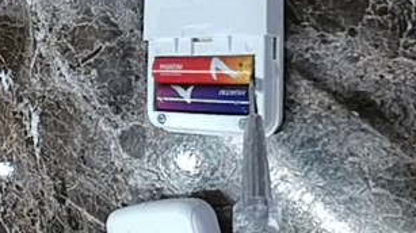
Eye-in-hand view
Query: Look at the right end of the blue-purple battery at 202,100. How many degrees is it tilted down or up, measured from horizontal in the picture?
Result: Down by 4°
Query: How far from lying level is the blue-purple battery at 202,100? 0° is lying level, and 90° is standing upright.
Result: 3°
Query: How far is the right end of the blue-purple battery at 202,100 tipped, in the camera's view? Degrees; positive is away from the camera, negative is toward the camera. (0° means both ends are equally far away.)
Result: -32
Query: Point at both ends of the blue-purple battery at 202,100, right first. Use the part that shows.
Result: 249,103 and 155,96
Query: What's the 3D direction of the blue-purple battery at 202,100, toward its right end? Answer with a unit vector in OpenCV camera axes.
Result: x=0.86, y=0.07, z=-0.51
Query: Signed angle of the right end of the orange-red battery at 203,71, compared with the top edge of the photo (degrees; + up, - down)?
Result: 0
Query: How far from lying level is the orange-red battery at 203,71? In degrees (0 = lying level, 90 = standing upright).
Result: 2°
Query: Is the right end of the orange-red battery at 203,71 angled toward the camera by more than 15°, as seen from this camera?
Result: Yes
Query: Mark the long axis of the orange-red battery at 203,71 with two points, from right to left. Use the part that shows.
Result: 254,71 and 152,70
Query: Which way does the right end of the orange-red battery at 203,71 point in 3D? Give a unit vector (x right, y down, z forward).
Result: x=0.85, y=0.05, z=-0.52
